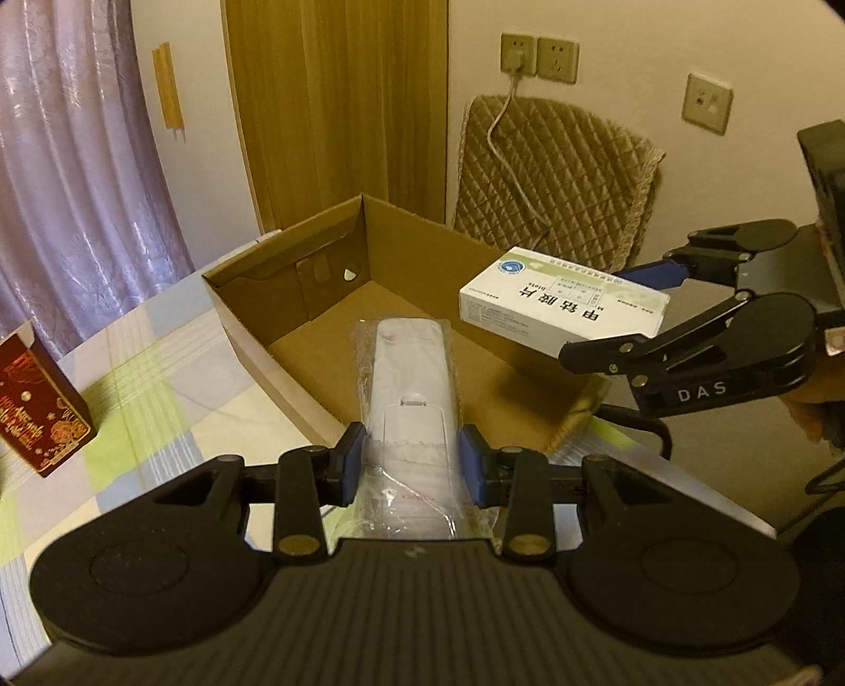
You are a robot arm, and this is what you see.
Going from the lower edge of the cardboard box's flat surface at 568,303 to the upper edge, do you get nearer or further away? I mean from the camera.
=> further away
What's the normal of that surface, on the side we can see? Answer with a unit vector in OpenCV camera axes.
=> x=-0.14, y=-0.74, z=-0.66
